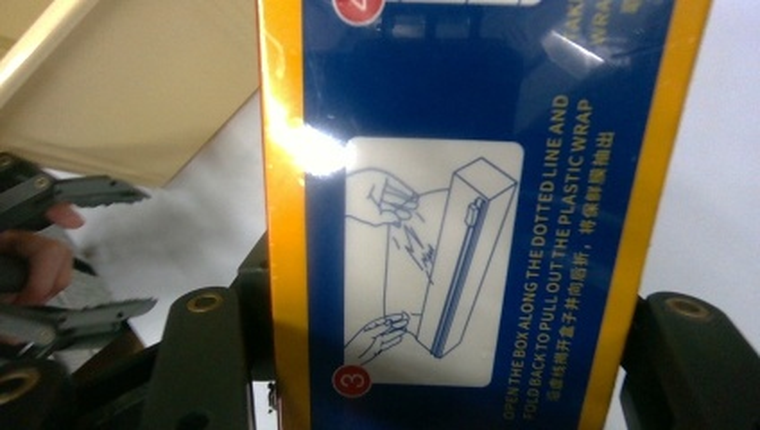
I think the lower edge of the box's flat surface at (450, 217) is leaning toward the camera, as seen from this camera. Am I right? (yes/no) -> No
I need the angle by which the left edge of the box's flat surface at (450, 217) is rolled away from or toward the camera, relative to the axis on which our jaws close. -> 2 deg away
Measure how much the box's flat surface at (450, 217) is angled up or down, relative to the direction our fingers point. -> 2 deg up
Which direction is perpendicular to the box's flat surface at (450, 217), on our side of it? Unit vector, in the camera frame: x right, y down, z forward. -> x=-0.03, y=0.28, z=-0.96
